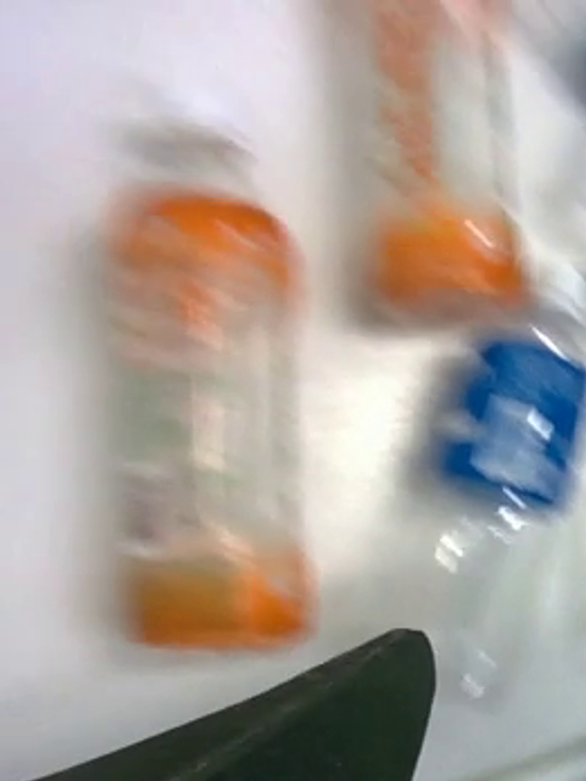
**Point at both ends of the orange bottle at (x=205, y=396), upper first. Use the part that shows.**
(x=183, y=116) and (x=225, y=650)

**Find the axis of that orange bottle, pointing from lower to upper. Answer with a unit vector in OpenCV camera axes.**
(-0.04, -0.98, 0.20)

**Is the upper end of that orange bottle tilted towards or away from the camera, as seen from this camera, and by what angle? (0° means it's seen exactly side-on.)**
away by 12°

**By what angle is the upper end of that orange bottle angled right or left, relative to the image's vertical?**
left by 5°

